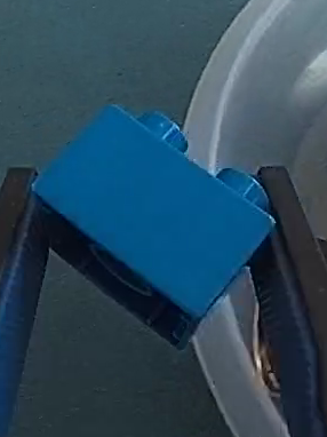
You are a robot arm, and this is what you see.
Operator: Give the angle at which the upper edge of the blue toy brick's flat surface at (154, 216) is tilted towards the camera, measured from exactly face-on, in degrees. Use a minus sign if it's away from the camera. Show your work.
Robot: Normal (right, down, forward): x=0.02, y=-0.26, z=-0.96
Result: -15
